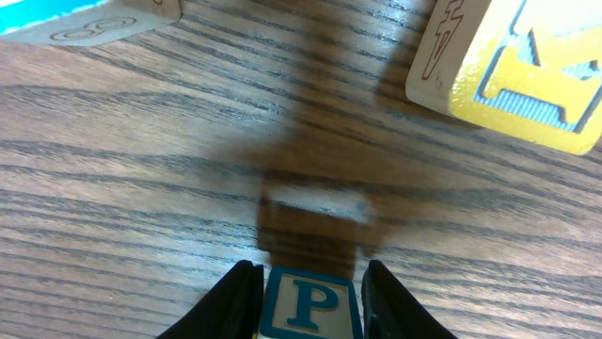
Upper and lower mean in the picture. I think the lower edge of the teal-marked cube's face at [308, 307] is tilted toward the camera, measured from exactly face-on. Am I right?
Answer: Yes.
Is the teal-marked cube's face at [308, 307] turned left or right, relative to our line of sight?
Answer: Right.
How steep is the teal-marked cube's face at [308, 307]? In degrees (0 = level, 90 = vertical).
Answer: 90°.
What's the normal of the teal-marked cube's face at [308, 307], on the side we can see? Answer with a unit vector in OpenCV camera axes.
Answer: (0.17, -0.93, -0.32)
